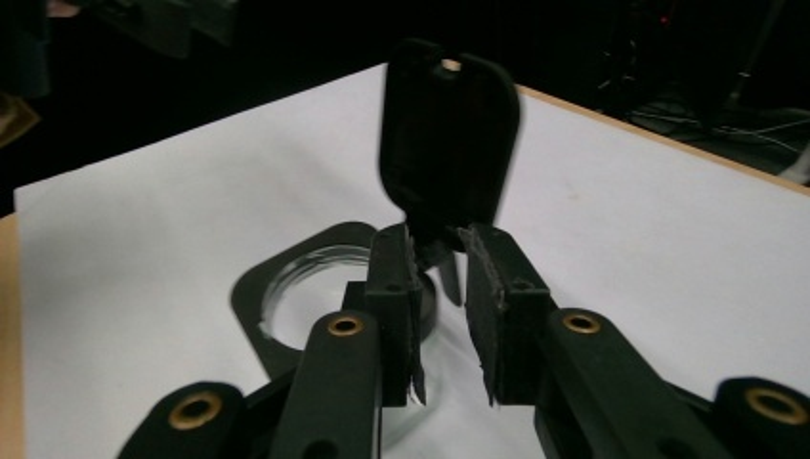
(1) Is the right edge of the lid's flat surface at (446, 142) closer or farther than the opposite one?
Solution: Closer
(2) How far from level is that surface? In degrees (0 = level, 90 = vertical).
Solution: 72°
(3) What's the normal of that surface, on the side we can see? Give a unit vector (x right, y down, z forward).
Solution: [-0.73, 0.24, -0.64]
